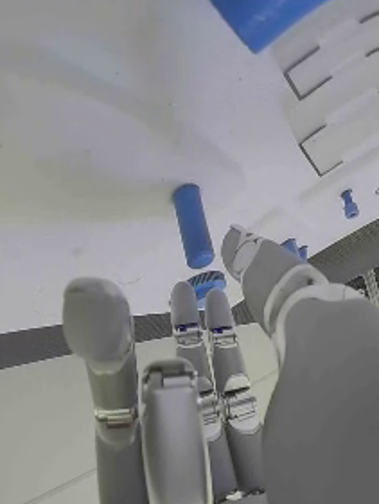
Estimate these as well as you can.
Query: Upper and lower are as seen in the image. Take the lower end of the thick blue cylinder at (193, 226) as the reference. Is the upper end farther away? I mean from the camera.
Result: yes
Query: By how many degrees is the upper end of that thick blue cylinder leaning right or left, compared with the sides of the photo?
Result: left by 14°
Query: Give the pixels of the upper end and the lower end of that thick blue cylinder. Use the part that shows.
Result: (183, 184) and (203, 267)
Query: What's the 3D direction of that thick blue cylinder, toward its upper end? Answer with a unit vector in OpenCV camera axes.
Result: x=-0.26, y=-0.83, z=0.50
